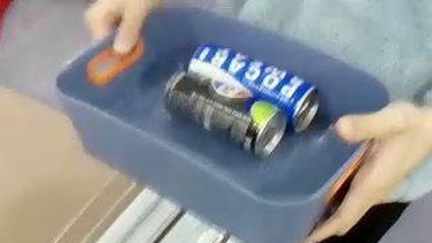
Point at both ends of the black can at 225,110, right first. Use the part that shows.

282,137 and 167,85

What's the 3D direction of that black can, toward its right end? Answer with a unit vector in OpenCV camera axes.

x=0.82, y=0.39, z=-0.42

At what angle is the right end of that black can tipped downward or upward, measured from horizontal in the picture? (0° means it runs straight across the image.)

24° downward

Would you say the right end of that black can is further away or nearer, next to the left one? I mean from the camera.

Nearer

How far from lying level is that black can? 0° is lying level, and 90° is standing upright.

1°

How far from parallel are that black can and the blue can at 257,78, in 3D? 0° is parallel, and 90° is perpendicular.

2°

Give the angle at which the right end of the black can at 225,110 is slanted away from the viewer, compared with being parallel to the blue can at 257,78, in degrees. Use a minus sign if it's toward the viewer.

-1

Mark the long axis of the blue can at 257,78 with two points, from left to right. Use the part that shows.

195,51 and 318,108

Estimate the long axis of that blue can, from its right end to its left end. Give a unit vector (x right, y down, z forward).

x=-0.81, y=-0.42, z=0.41

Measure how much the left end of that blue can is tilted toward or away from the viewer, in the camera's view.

23° away from the viewer

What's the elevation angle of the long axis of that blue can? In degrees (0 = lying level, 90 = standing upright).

1°

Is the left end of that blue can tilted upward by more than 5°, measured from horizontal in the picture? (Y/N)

Y

